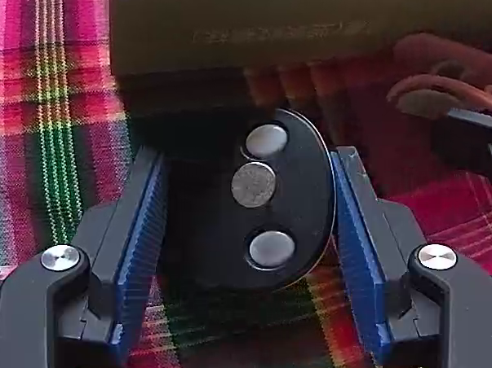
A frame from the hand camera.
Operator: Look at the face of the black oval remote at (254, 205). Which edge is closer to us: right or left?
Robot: Right.
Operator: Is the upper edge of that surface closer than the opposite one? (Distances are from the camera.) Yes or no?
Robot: No.
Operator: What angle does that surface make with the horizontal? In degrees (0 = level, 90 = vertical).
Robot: 26 deg.
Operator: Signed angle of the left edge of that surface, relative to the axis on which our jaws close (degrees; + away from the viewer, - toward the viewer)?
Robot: 13
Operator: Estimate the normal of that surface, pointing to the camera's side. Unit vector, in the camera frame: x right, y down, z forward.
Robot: [-0.22, -0.23, -0.95]
